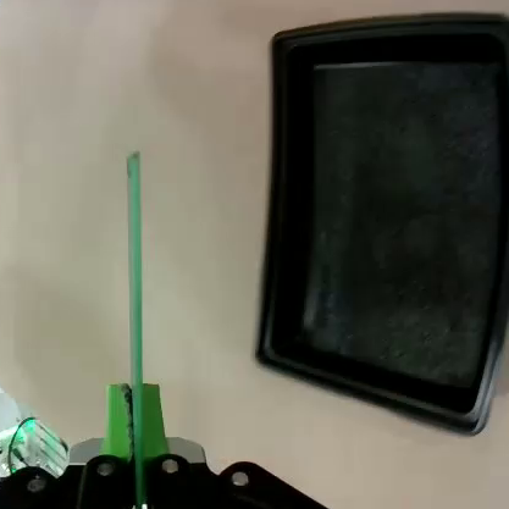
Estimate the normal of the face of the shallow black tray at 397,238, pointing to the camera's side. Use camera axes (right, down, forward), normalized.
x=-0.56, y=0.04, z=-0.82
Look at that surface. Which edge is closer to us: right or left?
the right edge
